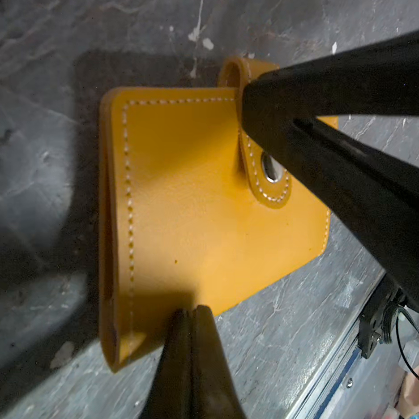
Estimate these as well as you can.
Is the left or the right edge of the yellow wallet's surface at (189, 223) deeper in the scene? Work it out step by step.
Normal (right, down, forward): [0.65, 0.24, -0.72]
Result: right

